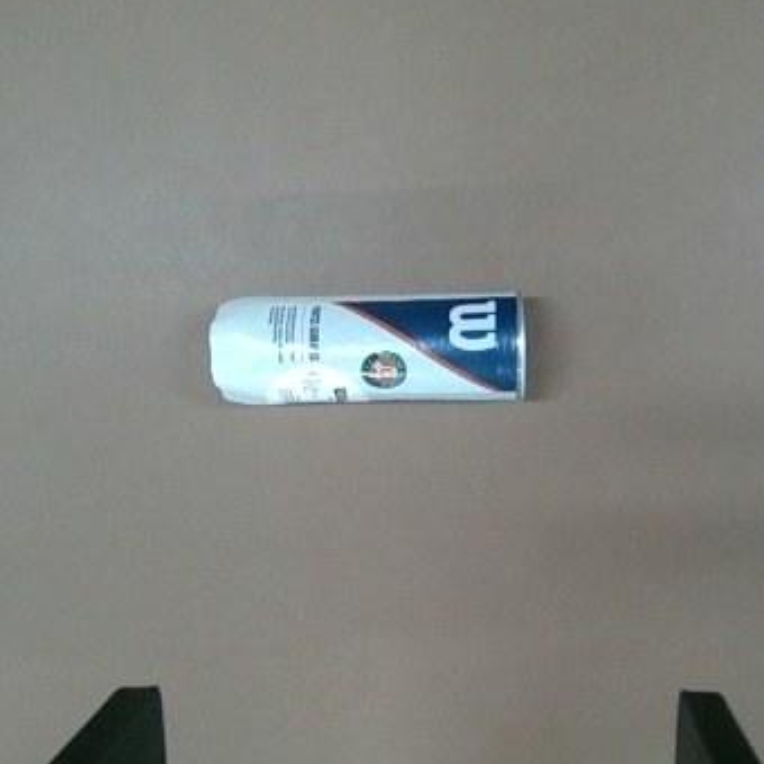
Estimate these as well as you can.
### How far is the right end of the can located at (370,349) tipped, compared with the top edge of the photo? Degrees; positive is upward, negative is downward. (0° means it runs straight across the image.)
0

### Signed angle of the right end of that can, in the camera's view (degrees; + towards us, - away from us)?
7

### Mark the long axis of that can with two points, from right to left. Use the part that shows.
(525,350) and (210,349)

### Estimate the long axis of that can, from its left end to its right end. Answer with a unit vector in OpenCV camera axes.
[0.99, 0.00, -0.11]

